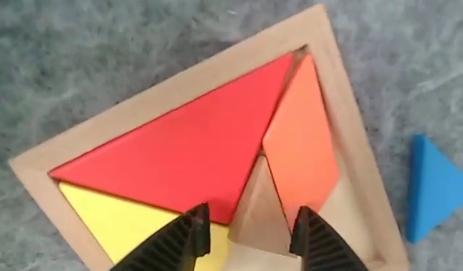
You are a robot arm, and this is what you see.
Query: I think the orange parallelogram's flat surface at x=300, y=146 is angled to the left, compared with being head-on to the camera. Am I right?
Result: No.
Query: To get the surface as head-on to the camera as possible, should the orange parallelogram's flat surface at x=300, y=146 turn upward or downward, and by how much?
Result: Turn it 12 degrees upward.
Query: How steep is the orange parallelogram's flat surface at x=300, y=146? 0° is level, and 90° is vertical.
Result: 3 degrees.
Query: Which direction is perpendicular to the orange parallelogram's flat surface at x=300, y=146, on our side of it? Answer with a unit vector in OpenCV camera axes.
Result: [0.14, 0.16, -0.98]
